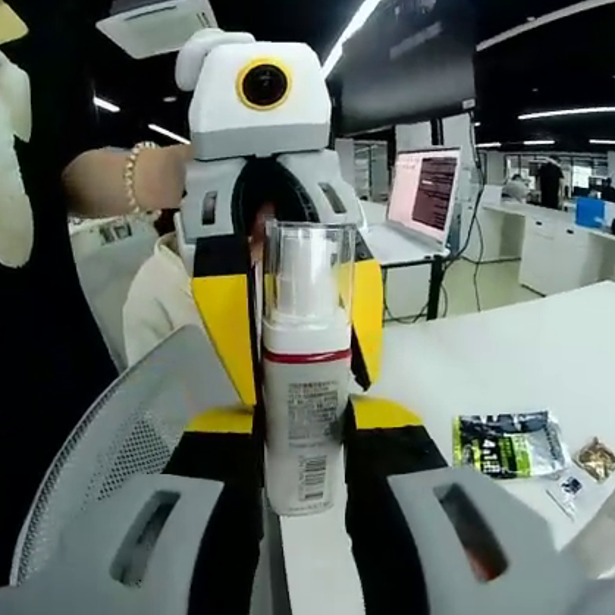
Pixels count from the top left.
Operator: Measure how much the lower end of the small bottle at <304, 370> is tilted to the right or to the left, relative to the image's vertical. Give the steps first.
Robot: Ends: lower <298, 515>; upper <311, 222>
Result: Left by 3 deg.
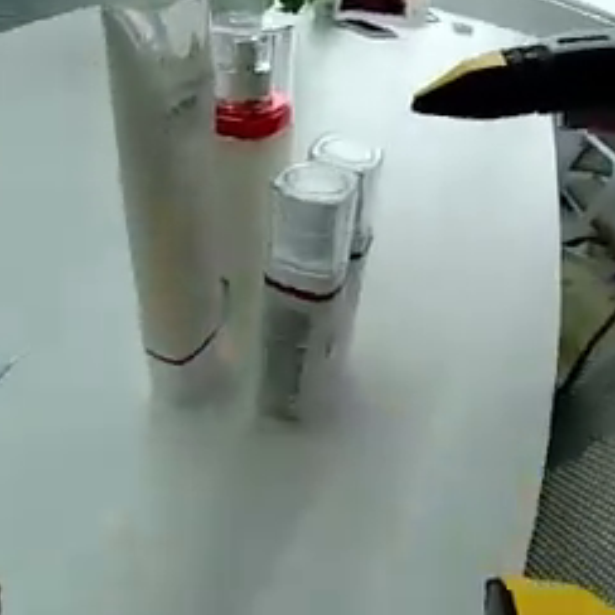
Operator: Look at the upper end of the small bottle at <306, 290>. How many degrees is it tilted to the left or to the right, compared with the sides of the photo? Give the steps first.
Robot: Ends: upper <320, 162>; lower <290, 418>
Result: Right by 7 deg.
